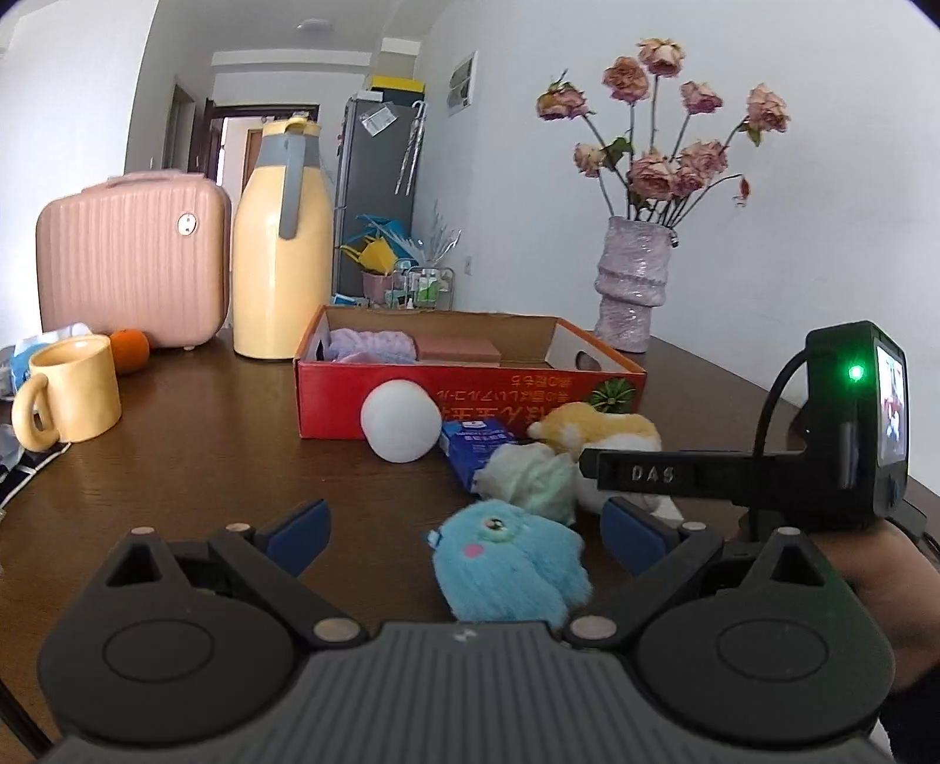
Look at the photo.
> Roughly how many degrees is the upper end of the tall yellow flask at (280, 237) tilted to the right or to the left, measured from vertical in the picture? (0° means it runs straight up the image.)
5 deg right
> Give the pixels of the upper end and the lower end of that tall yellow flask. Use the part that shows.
(297, 116) and (274, 359)
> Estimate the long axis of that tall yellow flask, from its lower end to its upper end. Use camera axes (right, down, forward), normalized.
x=0.15, y=-0.93, z=-0.33
